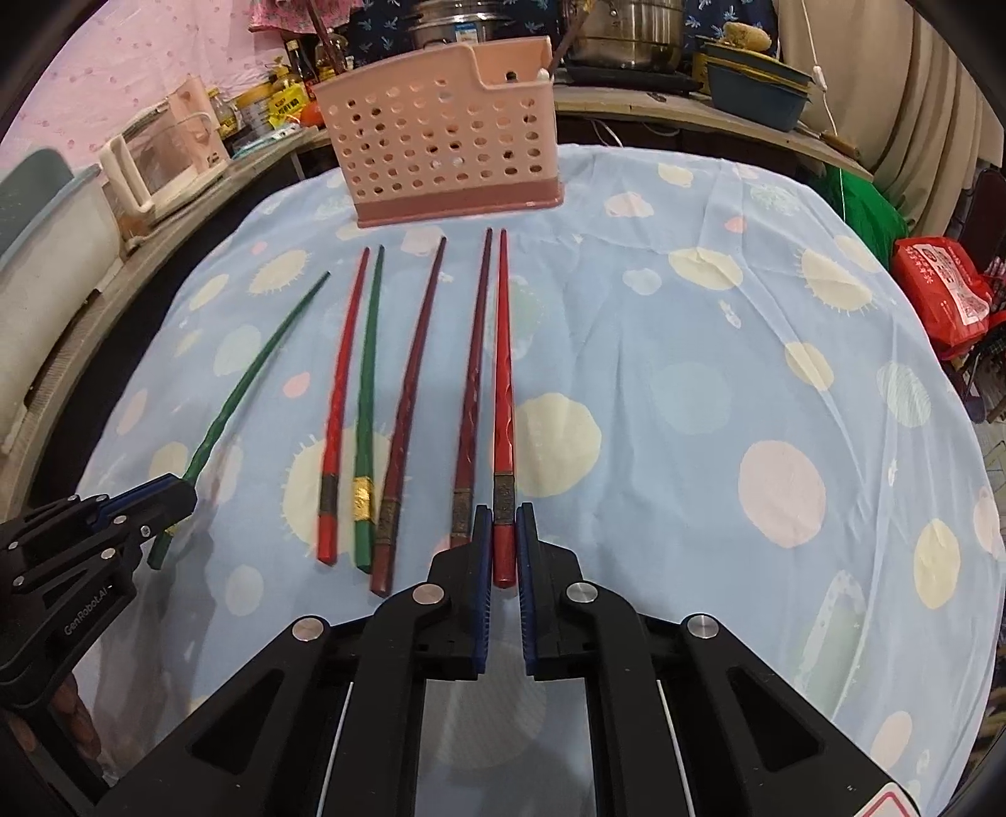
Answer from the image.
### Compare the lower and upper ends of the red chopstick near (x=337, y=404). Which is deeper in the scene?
Upper.

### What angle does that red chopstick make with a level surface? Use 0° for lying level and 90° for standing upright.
1 degree.

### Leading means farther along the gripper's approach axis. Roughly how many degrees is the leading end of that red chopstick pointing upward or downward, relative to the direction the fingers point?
Up by 40 degrees.

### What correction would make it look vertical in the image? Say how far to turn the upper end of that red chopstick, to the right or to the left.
Turn it left by 7 degrees.

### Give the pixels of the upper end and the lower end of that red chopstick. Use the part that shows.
(x=367, y=247) and (x=326, y=564)

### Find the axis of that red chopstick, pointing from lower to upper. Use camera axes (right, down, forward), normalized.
(-0.16, -0.79, 0.60)

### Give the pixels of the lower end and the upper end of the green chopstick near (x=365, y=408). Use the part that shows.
(x=366, y=572) and (x=382, y=245)

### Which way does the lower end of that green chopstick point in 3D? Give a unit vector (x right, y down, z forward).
(0.18, 0.78, -0.60)

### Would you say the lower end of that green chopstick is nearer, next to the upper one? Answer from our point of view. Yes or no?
Yes.

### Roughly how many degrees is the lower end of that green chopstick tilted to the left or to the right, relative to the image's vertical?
Left by 3 degrees.

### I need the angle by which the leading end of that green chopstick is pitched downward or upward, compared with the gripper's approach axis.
Up by 39 degrees.

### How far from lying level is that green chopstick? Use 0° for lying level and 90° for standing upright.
1 degree.

